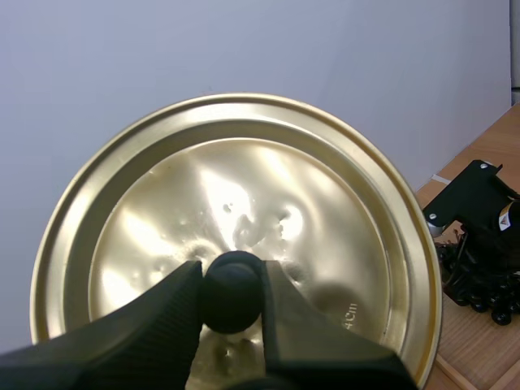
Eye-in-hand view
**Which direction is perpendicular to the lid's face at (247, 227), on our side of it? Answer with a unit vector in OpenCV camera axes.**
[-0.06, -0.13, -0.99]

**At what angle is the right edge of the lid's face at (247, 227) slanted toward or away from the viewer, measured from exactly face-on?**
6° toward

